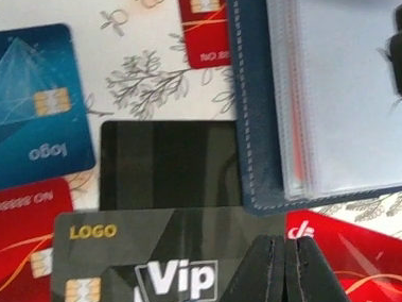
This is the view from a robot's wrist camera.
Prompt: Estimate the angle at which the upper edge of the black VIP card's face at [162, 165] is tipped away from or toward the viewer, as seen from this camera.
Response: toward by 4 deg

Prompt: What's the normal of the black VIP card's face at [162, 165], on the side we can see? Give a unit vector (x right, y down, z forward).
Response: [0.16, 0.03, -0.99]

